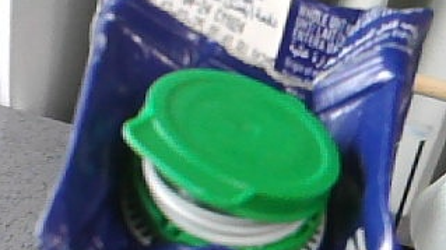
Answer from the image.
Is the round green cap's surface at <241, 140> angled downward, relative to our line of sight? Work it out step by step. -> Normal (right, down, forward): x=0.33, y=-0.73, z=-0.60
Result: Nope.
